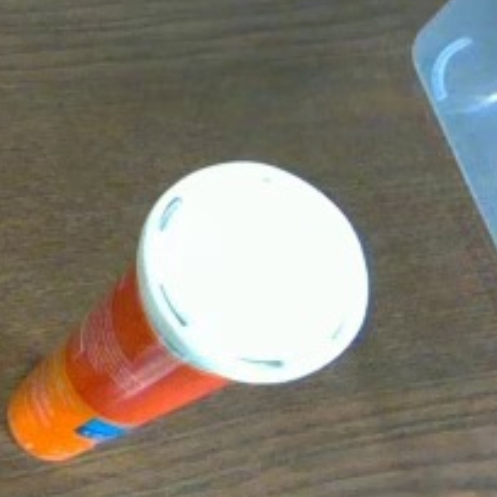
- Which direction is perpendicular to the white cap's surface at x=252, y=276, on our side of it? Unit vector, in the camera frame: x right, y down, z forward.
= x=0.39, y=-0.35, z=-0.85
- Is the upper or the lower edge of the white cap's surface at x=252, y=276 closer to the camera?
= Lower.
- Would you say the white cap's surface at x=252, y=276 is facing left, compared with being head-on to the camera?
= No.
